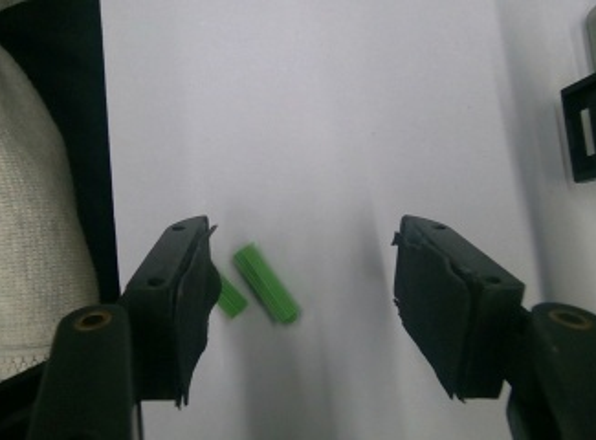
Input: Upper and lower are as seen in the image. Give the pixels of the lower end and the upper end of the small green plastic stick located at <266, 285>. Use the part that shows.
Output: <292, 321> and <240, 250>
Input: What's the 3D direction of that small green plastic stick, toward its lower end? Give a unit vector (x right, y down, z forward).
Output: x=0.60, y=0.80, z=-0.06
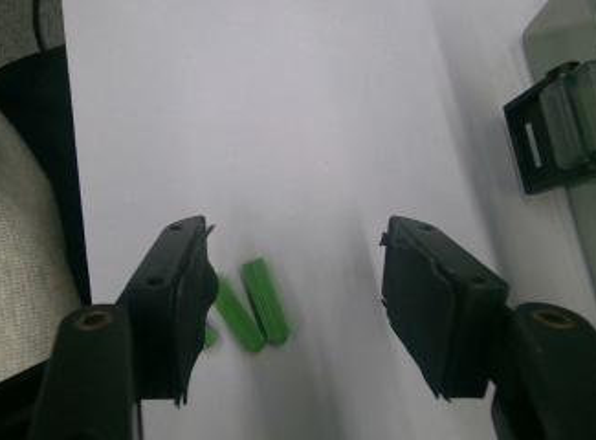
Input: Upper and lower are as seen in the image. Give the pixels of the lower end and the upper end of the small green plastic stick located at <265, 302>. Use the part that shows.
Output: <280, 344> and <250, 261>
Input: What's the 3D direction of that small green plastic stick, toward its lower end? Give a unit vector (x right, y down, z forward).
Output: x=0.36, y=0.92, z=-0.16
